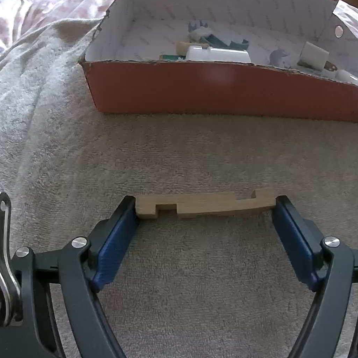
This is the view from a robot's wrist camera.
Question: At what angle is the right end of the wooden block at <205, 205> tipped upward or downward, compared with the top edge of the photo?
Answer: down by 1 degree

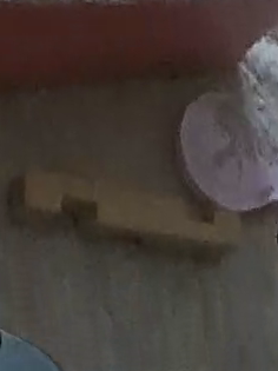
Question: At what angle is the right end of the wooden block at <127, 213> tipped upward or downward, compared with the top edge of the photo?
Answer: down by 12 degrees

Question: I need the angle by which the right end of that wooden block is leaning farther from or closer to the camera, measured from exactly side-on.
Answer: farther by 32 degrees

